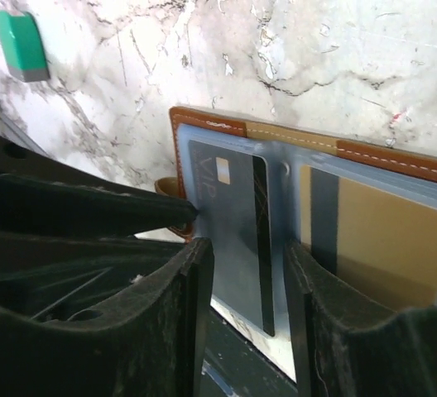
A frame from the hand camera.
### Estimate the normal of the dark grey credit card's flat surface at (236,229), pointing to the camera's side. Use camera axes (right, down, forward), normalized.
x=-0.78, y=0.30, z=-0.55

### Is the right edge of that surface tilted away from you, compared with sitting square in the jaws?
No

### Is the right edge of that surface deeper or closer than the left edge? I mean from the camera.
Closer

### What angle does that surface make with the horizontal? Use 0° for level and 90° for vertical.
1°

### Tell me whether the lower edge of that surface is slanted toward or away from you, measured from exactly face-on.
Away

